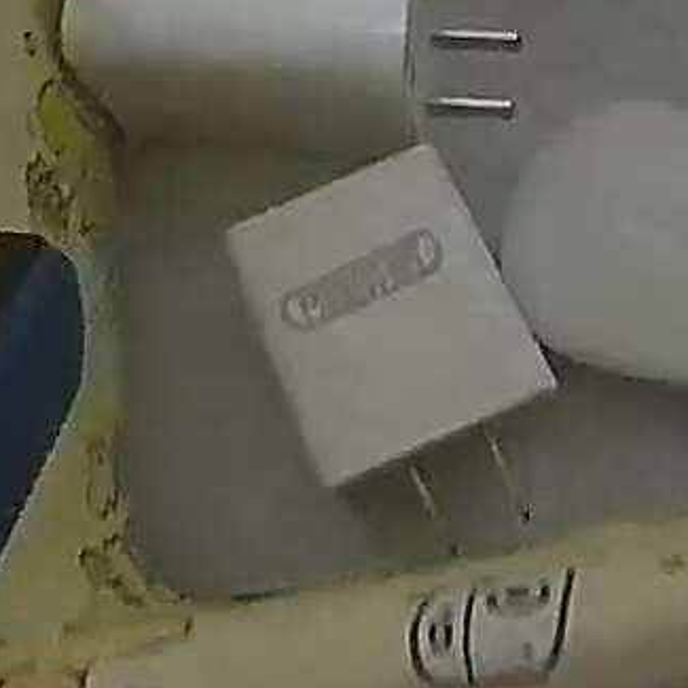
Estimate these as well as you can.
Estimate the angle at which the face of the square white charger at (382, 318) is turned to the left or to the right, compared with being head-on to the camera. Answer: 6° left.
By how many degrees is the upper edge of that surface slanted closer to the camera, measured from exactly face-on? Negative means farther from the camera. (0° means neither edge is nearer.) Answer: -13
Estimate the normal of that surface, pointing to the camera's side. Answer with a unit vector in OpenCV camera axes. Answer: (-0.12, -0.20, -0.97)
